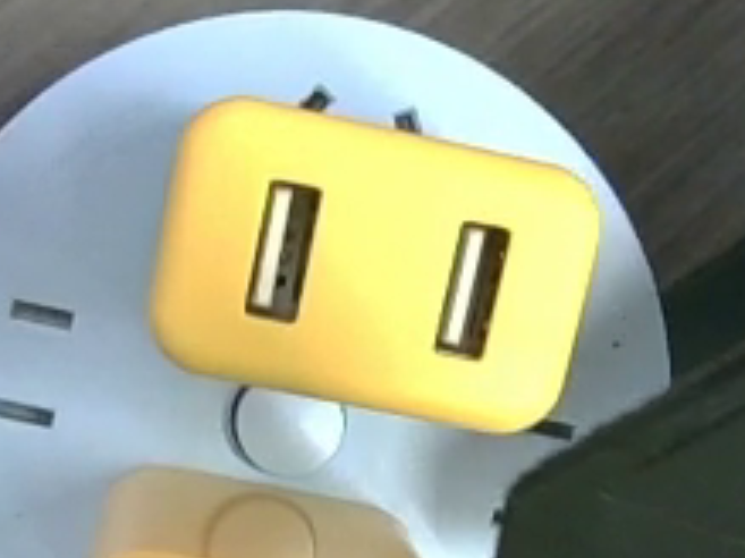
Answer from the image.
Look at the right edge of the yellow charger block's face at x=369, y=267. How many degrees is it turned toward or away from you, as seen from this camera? 1° away.
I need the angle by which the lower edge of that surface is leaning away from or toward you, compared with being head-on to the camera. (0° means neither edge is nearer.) 0°.
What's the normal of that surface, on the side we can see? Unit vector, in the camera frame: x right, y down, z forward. [0.01, 0.01, -1.00]
